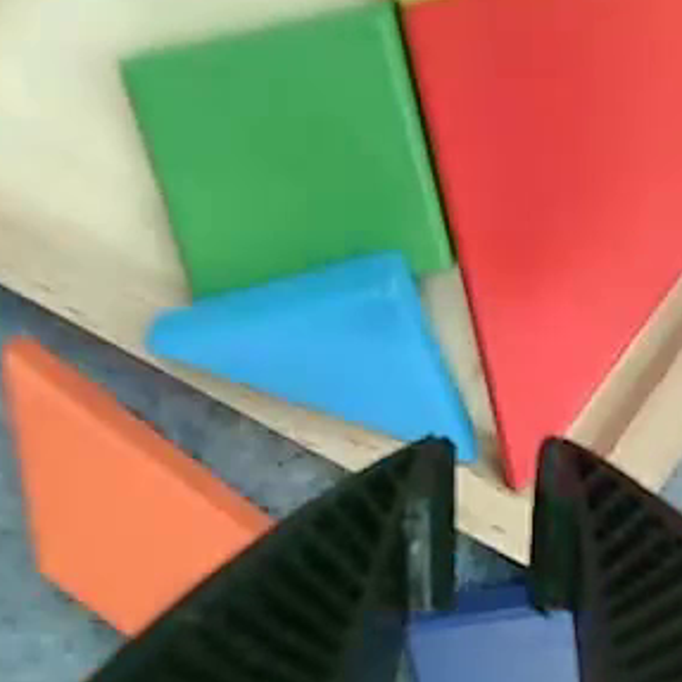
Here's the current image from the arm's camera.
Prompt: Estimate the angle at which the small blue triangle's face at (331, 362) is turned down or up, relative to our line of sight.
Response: down by 35 degrees

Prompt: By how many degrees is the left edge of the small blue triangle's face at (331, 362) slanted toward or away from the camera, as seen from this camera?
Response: away from the camera by 8 degrees

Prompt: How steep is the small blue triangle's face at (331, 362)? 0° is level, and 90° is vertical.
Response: 12 degrees

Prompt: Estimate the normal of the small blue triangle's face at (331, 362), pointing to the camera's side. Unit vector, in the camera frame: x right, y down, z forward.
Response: [-0.11, 0.56, -0.82]

